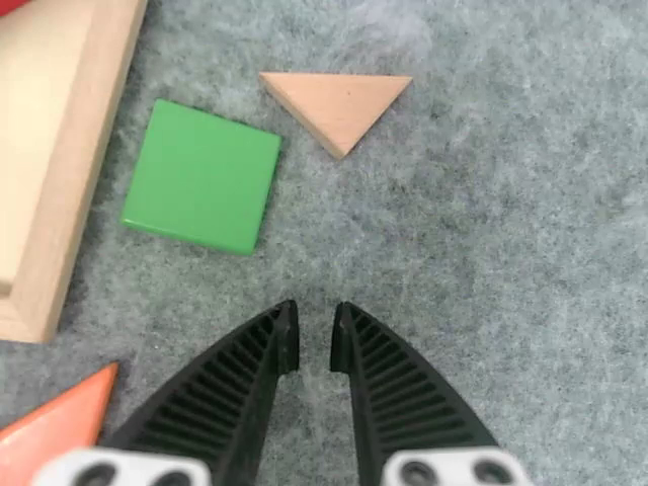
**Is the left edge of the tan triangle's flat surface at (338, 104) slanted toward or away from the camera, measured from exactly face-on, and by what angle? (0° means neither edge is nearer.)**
16° toward

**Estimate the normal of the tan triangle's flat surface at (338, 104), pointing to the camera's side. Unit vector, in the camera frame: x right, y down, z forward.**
[0.23, -0.07, -0.97]

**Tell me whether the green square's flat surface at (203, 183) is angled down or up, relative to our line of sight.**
Up

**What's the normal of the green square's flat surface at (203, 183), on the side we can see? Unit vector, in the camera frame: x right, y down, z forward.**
[0.24, -0.08, -0.97]

